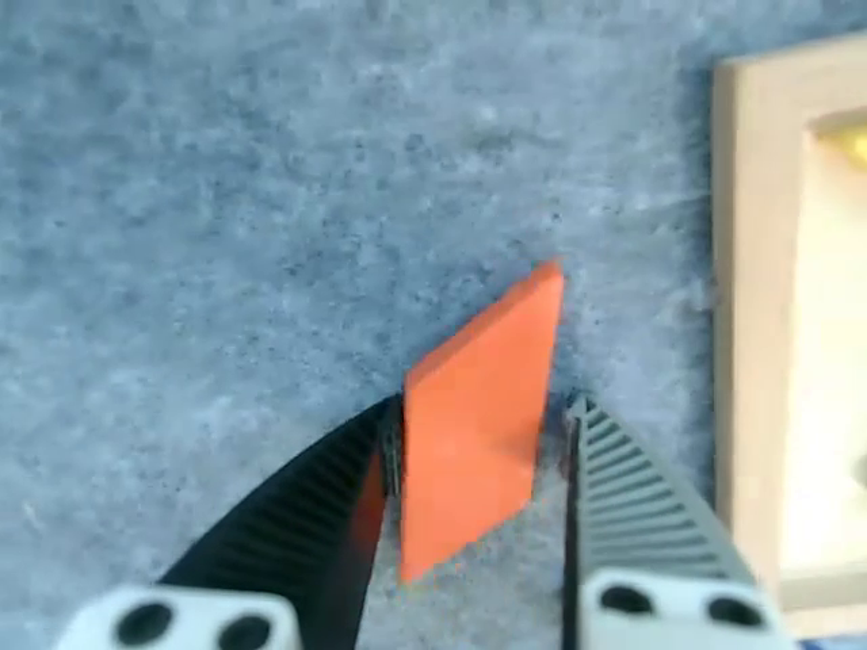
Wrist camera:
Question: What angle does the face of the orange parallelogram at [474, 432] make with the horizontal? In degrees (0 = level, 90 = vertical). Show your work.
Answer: Normal (right, down, forward): x=0.10, y=0.47, z=-0.88
Up: x=-0.03, y=0.45, z=-0.89
Result: 8°.

